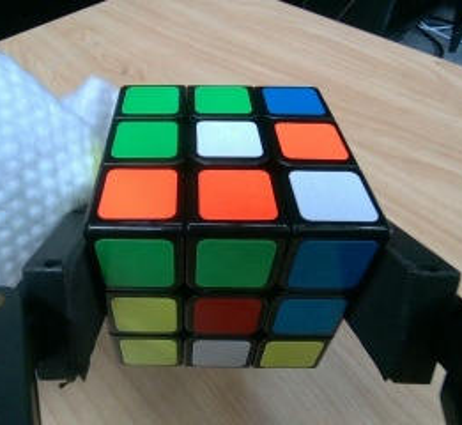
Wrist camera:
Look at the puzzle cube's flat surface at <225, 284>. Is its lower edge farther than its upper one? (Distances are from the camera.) yes
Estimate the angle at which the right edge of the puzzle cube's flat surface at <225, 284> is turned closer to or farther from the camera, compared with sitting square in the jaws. farther by 1°
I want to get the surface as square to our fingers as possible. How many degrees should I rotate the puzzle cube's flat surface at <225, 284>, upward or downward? turn it up by 23°
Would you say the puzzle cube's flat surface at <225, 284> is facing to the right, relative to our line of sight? yes
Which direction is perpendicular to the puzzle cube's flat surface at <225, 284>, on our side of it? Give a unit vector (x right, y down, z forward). [0.12, 0.65, -0.75]
